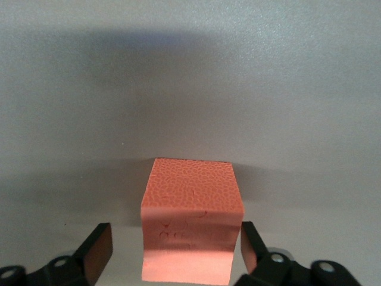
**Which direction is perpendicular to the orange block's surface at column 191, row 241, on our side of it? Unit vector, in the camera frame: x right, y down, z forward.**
(-0.03, 0.36, -0.93)

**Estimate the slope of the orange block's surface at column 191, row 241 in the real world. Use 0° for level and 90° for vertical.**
2 degrees.

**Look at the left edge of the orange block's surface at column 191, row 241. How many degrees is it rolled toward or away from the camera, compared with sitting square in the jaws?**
2 degrees away.

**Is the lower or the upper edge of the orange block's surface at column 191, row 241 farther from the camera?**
Lower.

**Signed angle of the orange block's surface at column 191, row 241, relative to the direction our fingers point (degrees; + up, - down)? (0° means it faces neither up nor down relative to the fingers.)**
-15

